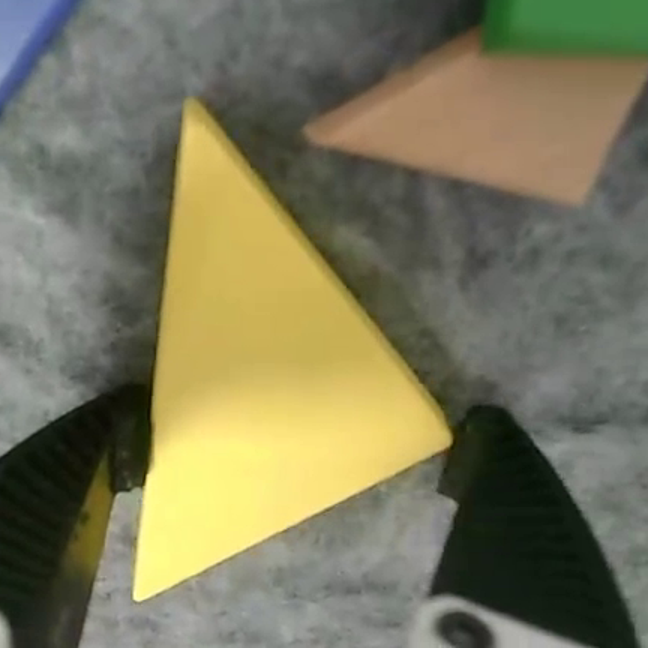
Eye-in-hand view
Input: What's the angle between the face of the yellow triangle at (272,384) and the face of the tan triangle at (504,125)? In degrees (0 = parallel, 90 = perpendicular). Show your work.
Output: Normal (right, down, forward): x=0.12, y=0.51, z=-0.85
Other normal: x=0.12, y=0.56, z=-0.82
Result: 3°
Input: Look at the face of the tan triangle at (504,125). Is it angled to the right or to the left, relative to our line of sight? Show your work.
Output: Normal (right, down, forward): x=0.12, y=0.56, z=-0.82
Result: to the right
